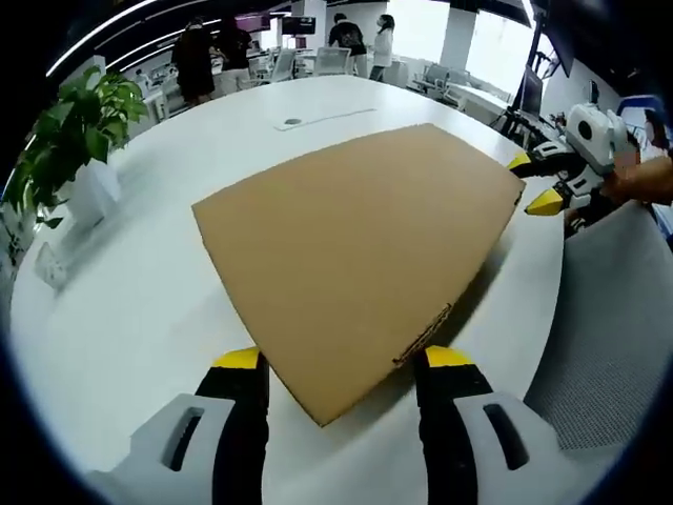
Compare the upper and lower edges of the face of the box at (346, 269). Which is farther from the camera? upper
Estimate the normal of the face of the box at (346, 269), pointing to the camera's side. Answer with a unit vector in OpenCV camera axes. (0.04, -0.57, -0.82)
